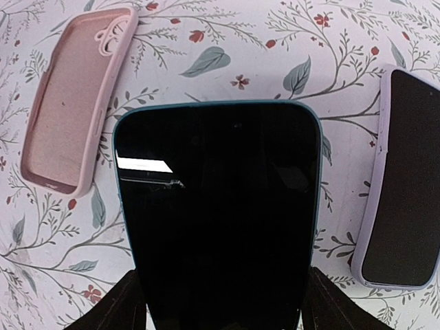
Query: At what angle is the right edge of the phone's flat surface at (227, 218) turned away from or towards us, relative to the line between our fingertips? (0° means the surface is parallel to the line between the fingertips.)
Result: towards by 2°
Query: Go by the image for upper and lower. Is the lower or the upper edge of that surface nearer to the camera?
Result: upper
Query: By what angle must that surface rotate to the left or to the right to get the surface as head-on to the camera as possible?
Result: turn it right by 1°
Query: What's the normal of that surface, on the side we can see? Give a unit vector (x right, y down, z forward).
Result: x=-0.04, y=0.18, z=-0.98
